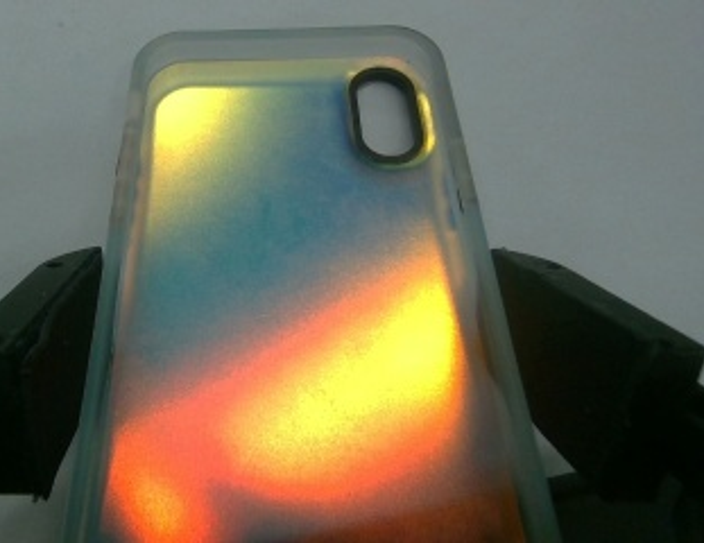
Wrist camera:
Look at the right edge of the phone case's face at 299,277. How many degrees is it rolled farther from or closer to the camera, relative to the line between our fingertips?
Closer to the camera by 2 degrees.
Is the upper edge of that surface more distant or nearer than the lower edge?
More distant.
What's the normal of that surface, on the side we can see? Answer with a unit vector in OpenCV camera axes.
(0.18, -0.35, -0.92)
